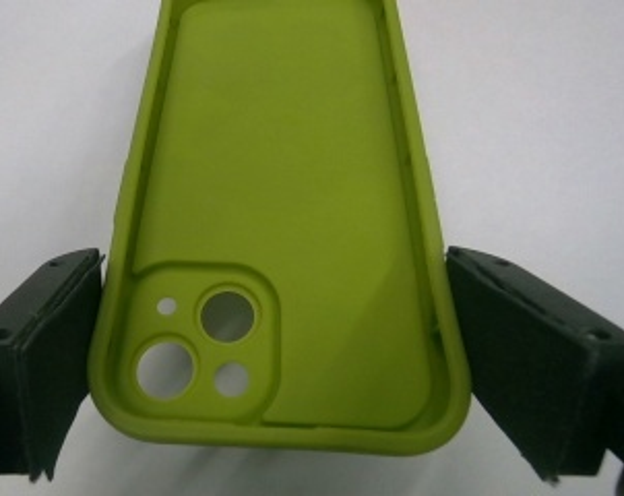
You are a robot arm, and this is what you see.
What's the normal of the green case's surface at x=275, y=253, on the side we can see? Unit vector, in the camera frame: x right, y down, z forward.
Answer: (0.12, -0.47, -0.87)
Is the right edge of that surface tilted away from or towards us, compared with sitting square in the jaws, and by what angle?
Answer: towards us by 3 deg
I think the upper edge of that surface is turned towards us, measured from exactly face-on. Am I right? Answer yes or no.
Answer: no
